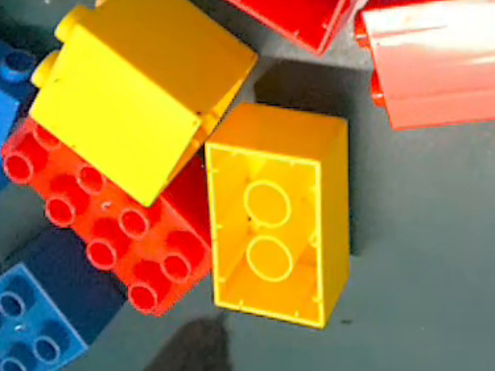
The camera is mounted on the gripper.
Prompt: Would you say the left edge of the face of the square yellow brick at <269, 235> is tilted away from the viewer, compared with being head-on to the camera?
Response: Yes.

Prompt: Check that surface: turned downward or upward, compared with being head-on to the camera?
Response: Down.

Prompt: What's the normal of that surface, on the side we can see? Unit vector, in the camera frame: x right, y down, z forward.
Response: x=-0.39, y=0.55, z=-0.74

